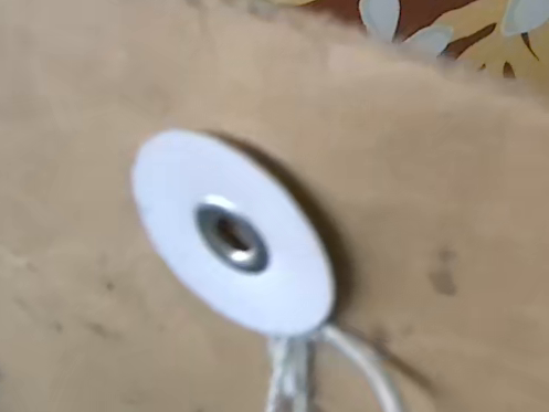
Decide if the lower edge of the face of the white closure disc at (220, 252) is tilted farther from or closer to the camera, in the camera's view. farther
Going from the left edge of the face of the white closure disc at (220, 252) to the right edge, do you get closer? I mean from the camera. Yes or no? yes
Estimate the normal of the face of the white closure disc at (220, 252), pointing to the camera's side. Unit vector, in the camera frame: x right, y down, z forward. [-0.54, 0.59, -0.60]
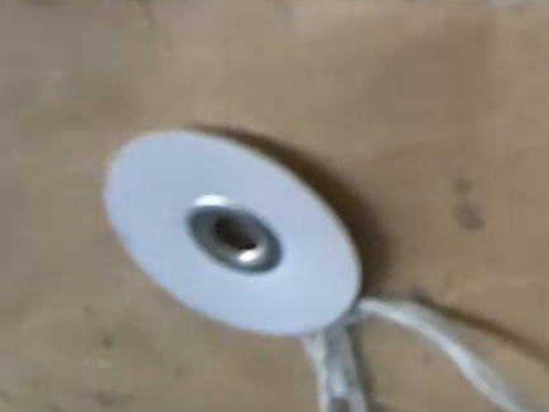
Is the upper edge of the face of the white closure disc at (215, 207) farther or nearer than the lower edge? nearer
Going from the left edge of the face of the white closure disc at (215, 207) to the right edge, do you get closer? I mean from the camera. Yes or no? yes
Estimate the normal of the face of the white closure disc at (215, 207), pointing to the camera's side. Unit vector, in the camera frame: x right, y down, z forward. [-0.55, 0.64, -0.53]
